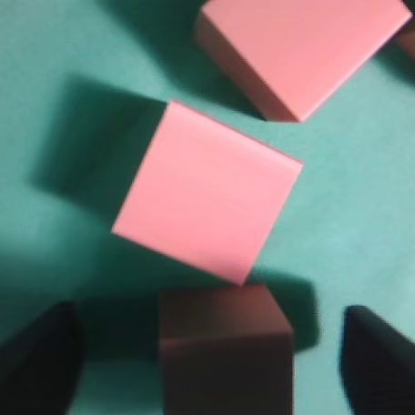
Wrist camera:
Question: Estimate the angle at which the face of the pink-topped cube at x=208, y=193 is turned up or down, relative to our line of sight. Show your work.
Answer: Normal (right, down, forward): (0.09, 0.21, -0.97)
Result: down by 10 degrees

